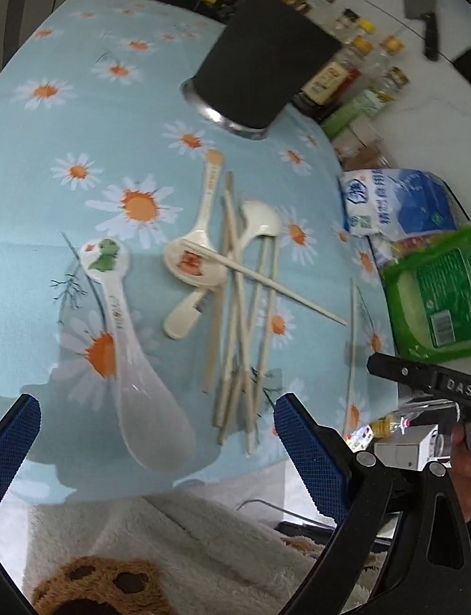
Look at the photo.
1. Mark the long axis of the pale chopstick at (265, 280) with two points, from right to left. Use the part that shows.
(347, 325) and (179, 241)
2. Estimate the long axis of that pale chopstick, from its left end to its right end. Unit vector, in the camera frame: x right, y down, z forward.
(0.77, 0.30, 0.56)
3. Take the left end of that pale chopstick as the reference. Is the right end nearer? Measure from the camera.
No
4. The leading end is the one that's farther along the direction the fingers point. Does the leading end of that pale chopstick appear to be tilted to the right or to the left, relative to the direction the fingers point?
Right
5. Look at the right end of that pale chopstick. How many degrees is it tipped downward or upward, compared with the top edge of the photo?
27 degrees down
